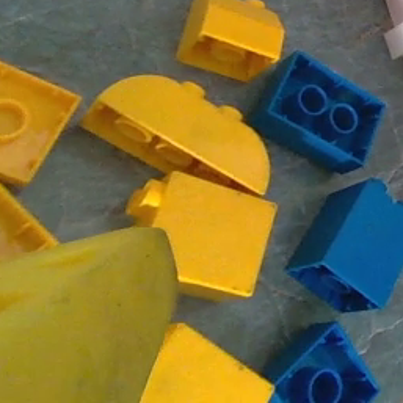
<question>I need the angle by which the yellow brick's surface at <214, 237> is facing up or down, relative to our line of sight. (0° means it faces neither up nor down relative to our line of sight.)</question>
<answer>up by 6 degrees</answer>
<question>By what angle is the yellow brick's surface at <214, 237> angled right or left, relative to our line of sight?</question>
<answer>right by 19 degrees</answer>
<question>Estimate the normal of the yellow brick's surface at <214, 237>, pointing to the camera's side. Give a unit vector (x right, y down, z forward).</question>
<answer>(0.30, -0.14, -0.94)</answer>
